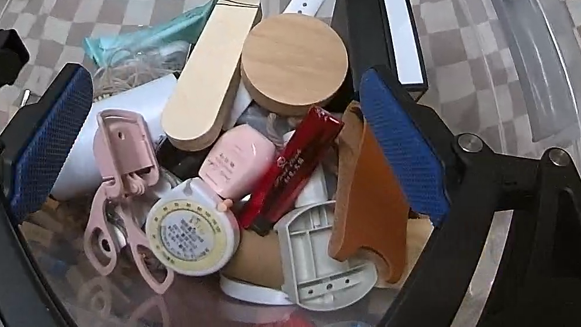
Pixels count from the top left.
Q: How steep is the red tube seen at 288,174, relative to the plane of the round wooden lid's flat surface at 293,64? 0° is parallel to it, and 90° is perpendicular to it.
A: 30°
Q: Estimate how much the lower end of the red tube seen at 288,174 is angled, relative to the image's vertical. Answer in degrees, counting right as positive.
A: -35
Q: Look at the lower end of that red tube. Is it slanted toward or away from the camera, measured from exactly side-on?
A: away
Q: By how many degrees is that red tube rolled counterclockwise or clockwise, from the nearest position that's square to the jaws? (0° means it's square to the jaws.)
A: clockwise by 32°
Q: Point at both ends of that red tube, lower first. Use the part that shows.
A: 245,233 and 328,112
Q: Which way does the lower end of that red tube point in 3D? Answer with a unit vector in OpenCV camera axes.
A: (-0.51, 0.82, 0.25)
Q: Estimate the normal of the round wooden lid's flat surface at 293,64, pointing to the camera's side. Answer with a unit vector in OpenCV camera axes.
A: (0.13, -0.24, -0.96)
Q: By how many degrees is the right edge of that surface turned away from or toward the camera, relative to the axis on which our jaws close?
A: toward by 1°
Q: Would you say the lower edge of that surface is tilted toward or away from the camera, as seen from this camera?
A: toward
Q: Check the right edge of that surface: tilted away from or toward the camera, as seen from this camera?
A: away
